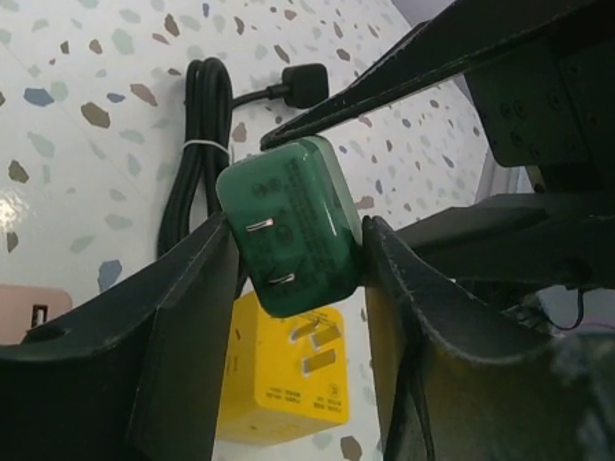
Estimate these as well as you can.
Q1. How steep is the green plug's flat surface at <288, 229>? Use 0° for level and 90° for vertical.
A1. 62 deg

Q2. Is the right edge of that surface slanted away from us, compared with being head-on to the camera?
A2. no

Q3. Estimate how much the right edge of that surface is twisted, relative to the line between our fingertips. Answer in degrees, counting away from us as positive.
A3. -7

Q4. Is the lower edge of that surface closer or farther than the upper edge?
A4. farther

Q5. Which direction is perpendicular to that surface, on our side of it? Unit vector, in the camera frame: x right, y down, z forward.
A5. x=-0.15, y=0.21, z=-0.97

